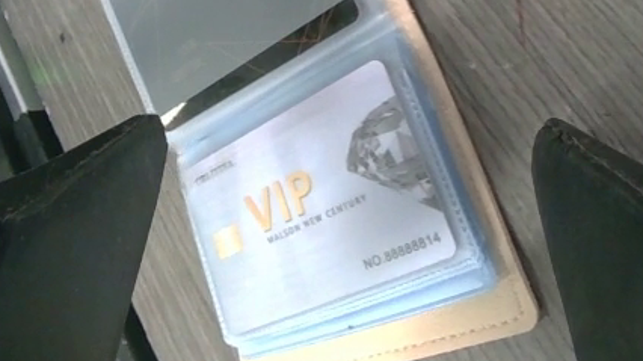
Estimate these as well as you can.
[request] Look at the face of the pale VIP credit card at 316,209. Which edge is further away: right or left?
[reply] Left.
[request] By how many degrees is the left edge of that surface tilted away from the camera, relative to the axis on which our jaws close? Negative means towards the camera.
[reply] 34
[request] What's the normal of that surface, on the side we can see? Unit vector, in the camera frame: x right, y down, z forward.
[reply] x=-0.59, y=0.12, z=-0.80
